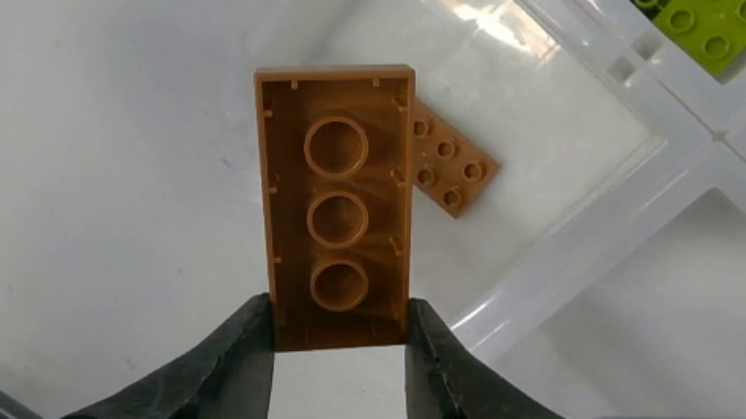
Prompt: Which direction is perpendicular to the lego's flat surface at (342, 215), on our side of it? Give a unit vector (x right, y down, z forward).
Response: (0.12, 0.33, -0.94)

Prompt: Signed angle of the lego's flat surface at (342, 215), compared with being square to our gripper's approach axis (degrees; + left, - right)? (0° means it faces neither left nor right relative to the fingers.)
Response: -7

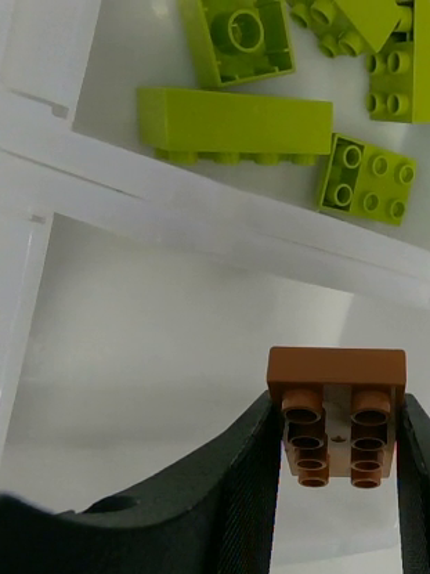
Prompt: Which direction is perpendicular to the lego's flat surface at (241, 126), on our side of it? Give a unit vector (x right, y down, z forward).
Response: (0.36, 0.17, -0.92)

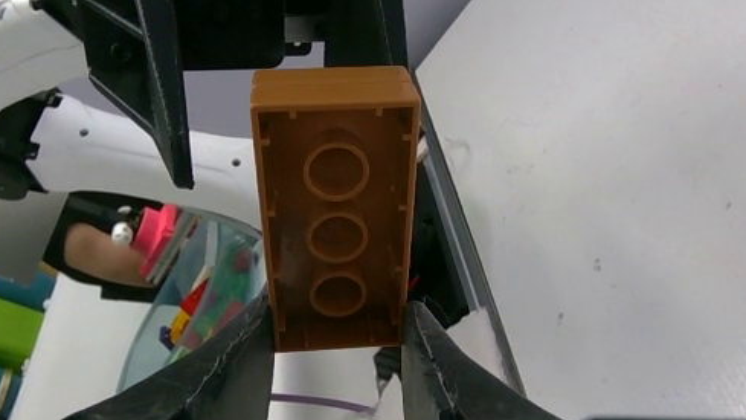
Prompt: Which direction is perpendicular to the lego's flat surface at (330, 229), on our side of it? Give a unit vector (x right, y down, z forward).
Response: (0.12, 0.48, -0.87)

